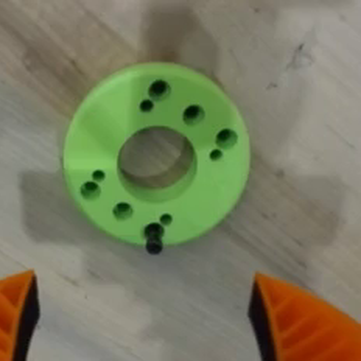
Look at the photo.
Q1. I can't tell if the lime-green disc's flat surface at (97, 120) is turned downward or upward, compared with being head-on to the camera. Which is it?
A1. downward

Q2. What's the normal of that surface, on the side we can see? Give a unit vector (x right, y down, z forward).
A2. [0.08, 0.34, -0.94]

